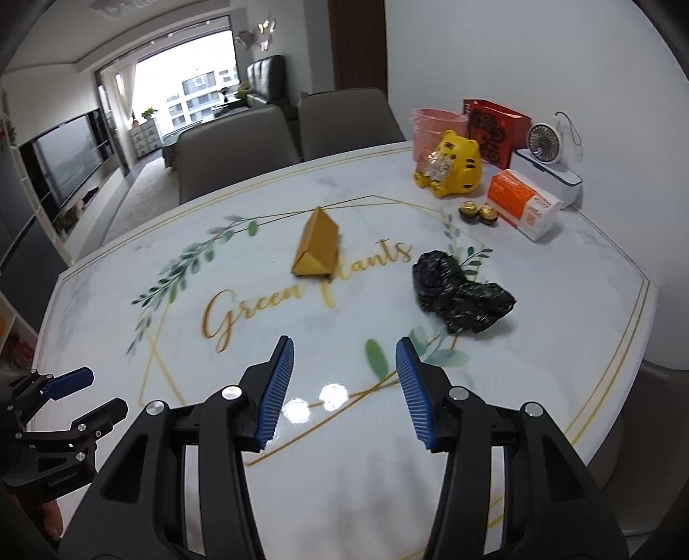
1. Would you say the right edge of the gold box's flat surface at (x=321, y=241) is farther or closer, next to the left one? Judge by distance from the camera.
Farther
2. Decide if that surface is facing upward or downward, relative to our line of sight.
Upward
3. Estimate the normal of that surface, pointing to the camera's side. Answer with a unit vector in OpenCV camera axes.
x=0.80, y=-0.31, z=-0.51
